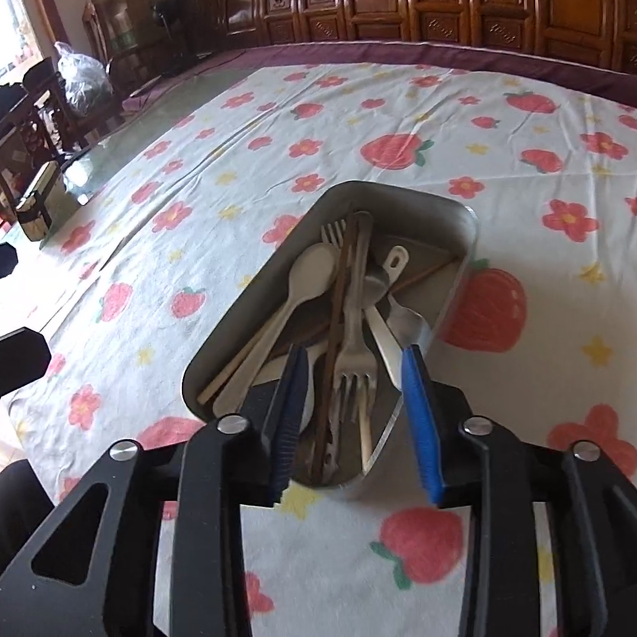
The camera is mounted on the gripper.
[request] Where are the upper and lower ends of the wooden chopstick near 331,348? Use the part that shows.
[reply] 351,210 and 313,484
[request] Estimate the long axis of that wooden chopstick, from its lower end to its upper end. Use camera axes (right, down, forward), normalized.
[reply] [0.15, -0.91, 0.39]
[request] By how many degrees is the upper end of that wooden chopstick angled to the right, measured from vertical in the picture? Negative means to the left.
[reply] 8
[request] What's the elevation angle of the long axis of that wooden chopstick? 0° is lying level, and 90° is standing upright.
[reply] 8°
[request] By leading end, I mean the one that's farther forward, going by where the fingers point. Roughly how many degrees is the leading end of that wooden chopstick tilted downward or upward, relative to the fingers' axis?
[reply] upward by 43°
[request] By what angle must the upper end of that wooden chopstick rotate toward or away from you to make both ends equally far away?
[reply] turn it toward me by 22°
